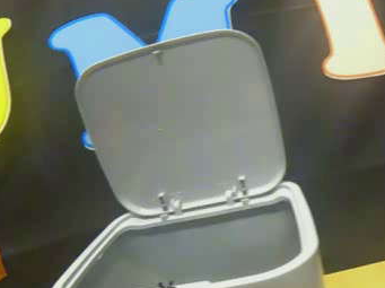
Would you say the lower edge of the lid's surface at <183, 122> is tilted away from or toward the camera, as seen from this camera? away
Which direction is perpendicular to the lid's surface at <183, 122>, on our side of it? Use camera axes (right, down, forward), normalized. [-0.10, 0.24, -0.96]
